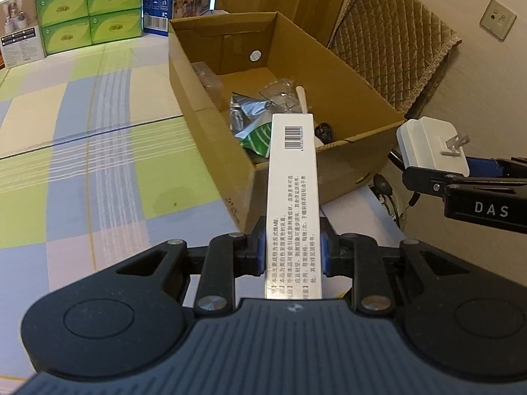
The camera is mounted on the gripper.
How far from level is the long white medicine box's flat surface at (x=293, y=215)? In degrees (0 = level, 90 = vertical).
15 degrees

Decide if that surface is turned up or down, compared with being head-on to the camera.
Up

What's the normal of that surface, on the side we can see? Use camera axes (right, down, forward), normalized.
x=-0.09, y=-0.47, z=-0.88

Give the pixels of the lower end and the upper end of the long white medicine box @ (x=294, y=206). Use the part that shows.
(x=296, y=299) and (x=292, y=113)

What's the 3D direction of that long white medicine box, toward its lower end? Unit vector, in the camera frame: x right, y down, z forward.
x=-0.04, y=0.88, z=-0.47

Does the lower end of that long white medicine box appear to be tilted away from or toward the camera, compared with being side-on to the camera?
Toward the camera

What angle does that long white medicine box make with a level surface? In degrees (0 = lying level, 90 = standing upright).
5 degrees

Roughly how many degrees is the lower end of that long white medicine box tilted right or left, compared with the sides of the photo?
1 degree right

